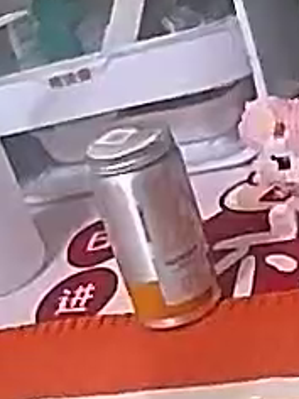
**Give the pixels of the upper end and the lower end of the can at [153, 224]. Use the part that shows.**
[125, 123] and [182, 325]

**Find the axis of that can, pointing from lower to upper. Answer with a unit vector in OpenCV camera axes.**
x=-0.27, y=-0.91, z=-0.33

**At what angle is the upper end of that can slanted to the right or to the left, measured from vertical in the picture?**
16° left

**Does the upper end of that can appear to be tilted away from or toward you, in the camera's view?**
toward

